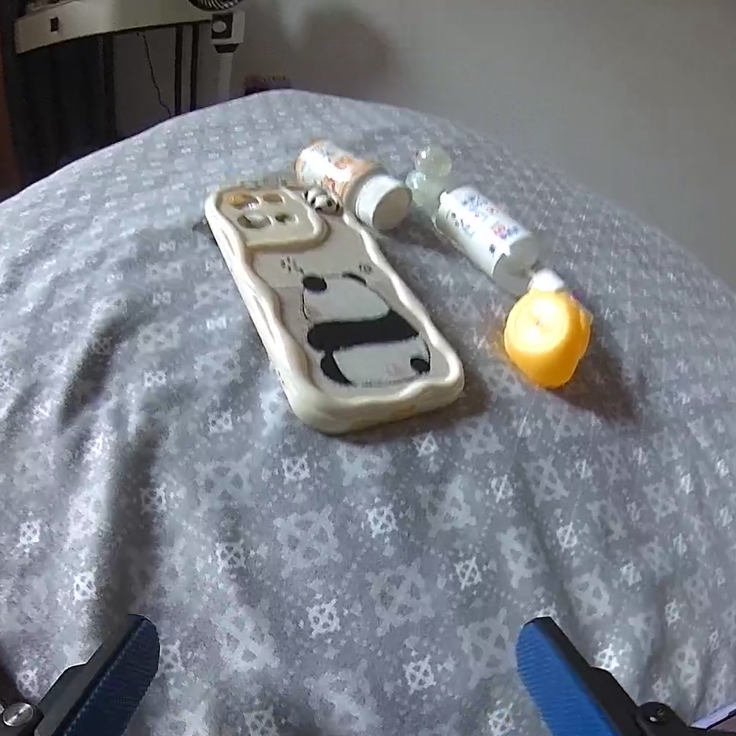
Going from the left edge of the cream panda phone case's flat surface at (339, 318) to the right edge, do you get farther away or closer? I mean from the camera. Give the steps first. Normal (right, down, forward): x=0.31, y=-0.61, z=-0.73
Result: farther away
